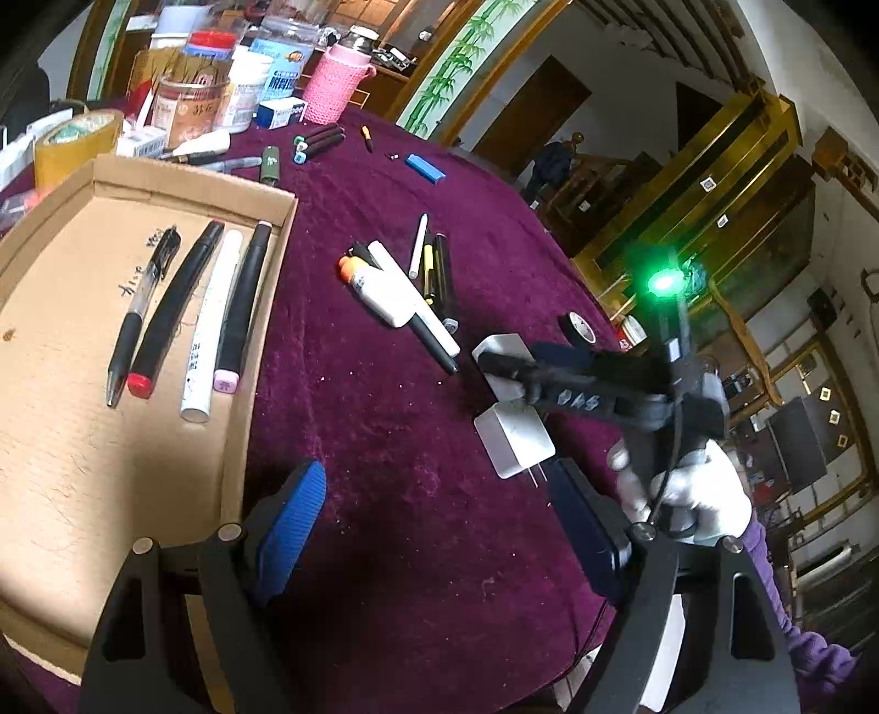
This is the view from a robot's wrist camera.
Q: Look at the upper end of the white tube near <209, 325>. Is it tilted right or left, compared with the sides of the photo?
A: right
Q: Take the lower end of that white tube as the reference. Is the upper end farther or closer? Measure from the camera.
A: farther
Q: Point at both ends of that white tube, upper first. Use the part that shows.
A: <238, 231> and <193, 422>
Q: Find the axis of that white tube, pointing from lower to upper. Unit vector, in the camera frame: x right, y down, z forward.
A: [-0.25, -0.78, 0.57]
